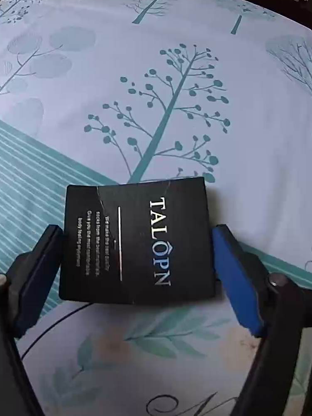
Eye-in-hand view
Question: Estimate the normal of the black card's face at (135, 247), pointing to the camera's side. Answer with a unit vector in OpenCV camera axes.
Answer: (0.02, -0.24, -0.97)

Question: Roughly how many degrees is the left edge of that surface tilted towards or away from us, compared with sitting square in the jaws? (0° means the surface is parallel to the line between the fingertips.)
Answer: Away by 3 degrees

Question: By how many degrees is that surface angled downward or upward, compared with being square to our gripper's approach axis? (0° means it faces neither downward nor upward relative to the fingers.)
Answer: Up by 40 degrees

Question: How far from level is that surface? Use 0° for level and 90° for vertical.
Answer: 1 degree

